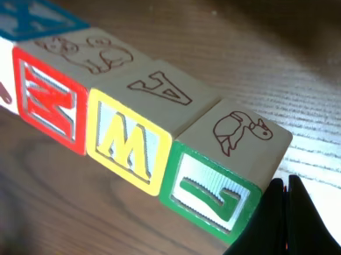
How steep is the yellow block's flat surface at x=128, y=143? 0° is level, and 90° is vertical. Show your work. Normal (right, down, forward): [-0.62, 0.32, -0.71]
Up: [-0.63, 0.29, -0.72]
Result: 2°
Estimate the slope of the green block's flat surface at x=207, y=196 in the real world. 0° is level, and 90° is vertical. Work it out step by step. Normal (right, down, forward): [-0.62, 0.31, -0.72]
Up: [-0.63, 0.29, -0.72]
Result: 2°
